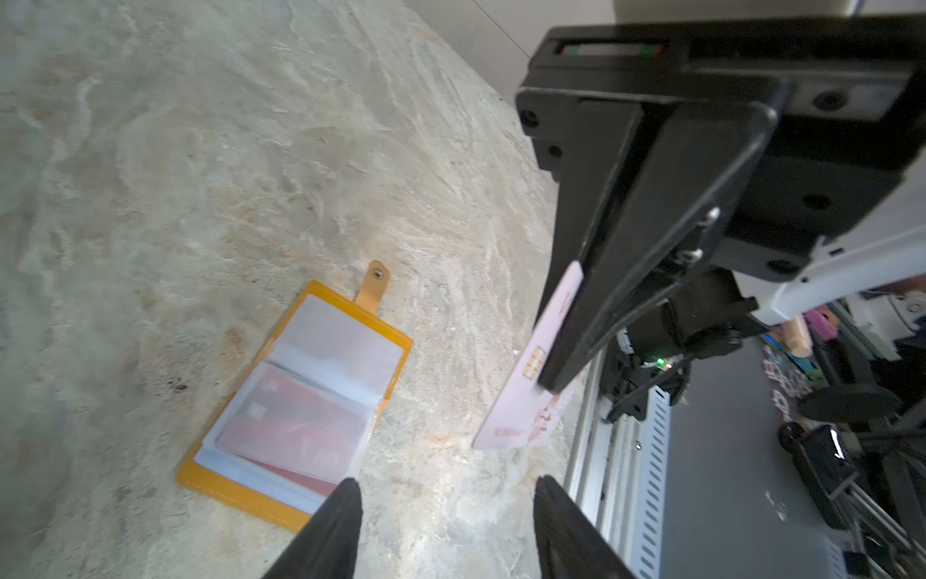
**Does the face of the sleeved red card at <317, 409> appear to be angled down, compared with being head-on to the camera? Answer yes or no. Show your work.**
Normal (right, down, forward): x=0.48, y=-0.44, z=-0.76
Result: no

